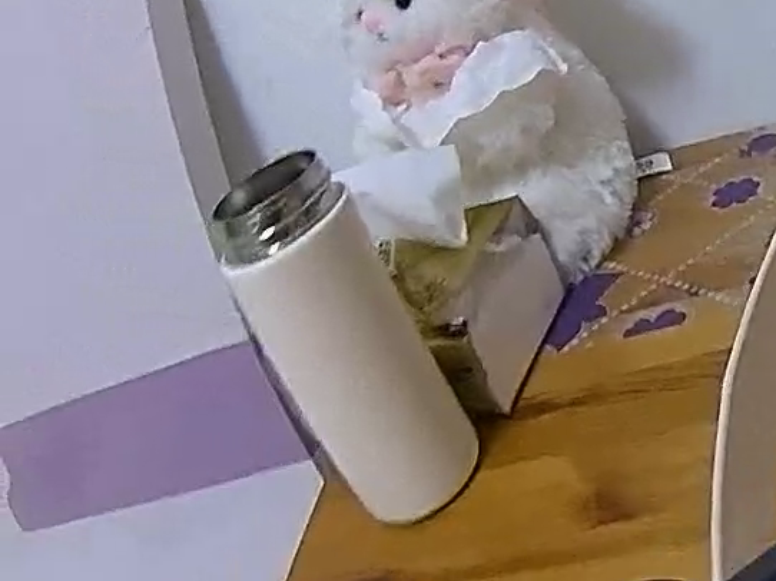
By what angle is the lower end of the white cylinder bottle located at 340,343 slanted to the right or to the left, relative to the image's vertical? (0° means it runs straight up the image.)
30 deg right
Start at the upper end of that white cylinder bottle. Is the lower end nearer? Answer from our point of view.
No
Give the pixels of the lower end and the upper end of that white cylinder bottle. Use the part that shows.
444,504 and 251,174
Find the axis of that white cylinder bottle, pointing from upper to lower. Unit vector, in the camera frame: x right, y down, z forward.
[0.47, 0.79, 0.39]
